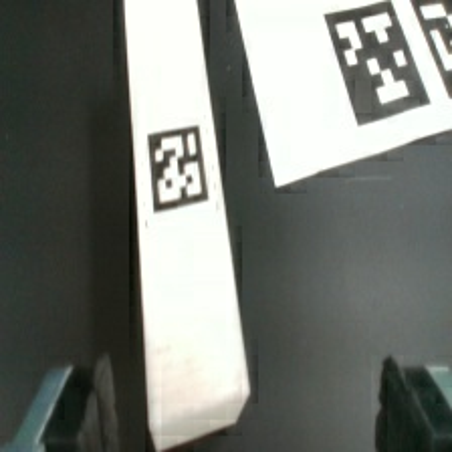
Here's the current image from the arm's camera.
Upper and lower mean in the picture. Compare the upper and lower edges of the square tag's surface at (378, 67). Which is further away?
The upper edge
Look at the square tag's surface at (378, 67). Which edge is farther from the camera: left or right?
The right edge
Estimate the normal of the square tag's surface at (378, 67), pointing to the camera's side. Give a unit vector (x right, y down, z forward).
(0.10, -0.47, -0.88)
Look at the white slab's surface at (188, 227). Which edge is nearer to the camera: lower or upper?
The lower edge
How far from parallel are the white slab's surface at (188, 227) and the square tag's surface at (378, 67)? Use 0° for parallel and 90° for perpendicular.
0 deg
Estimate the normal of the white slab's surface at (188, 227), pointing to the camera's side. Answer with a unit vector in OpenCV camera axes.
(0.10, -0.47, -0.88)
